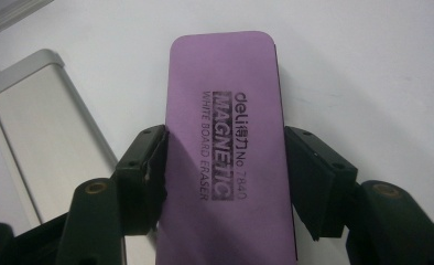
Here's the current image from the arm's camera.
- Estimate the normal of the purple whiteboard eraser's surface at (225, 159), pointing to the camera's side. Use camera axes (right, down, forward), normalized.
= x=-0.03, y=-0.29, z=-0.96
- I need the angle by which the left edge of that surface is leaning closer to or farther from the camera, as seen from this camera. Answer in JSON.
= {"direction": "none", "degrees": 0}
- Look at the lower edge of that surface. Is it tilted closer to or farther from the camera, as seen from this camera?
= closer
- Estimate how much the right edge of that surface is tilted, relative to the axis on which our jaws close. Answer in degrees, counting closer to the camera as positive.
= 6
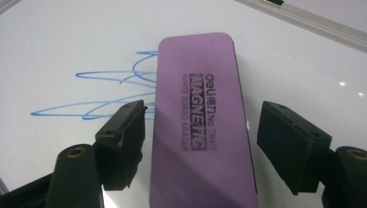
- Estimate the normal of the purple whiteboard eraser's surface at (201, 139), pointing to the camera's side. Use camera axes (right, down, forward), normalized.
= x=-0.13, y=-0.40, z=-0.91
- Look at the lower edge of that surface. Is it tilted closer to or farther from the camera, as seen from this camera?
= closer
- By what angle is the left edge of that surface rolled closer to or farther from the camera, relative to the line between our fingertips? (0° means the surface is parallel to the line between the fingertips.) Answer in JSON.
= {"direction": "farther", "degrees": 8}
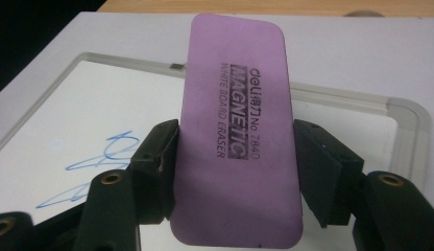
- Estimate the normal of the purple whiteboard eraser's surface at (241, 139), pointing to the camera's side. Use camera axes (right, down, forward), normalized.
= x=0.08, y=-0.31, z=-0.95
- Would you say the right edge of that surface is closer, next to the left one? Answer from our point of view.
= no
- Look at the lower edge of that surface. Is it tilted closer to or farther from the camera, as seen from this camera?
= closer
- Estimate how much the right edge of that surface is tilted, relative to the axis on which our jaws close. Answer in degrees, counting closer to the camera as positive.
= -3
